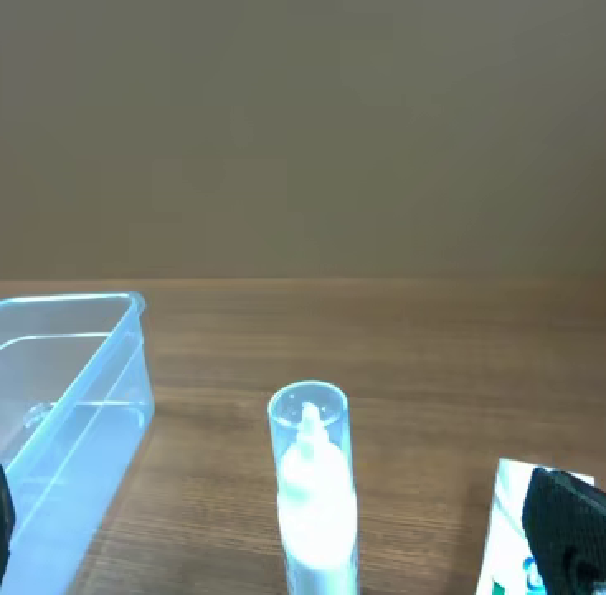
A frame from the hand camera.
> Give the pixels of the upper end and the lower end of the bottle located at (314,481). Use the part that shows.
(310,380) and (320,594)
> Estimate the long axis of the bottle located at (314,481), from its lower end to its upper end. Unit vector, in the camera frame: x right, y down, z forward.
x=-0.05, y=-1.00, z=-0.07
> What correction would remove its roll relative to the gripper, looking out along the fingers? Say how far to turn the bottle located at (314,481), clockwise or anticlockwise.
turn it 4 deg clockwise
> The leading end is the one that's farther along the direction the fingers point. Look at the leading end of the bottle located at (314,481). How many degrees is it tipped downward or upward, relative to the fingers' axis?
69 deg up
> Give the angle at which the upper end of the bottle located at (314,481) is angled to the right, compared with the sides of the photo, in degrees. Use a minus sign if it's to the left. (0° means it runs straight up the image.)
-3
